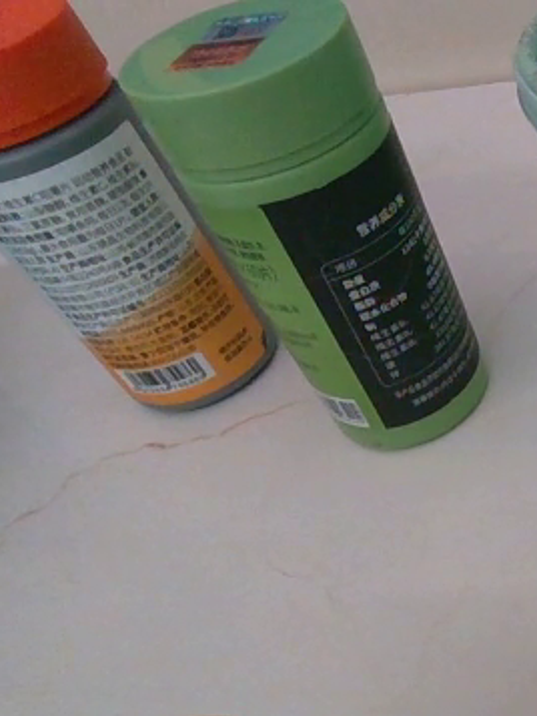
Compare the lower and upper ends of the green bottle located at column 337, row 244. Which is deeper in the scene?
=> lower
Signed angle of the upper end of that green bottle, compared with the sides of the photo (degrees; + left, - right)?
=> 27
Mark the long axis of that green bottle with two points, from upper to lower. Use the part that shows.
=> column 215, row 9 and column 436, row 435
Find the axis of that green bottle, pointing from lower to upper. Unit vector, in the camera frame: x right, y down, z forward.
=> (-0.44, -0.71, -0.55)
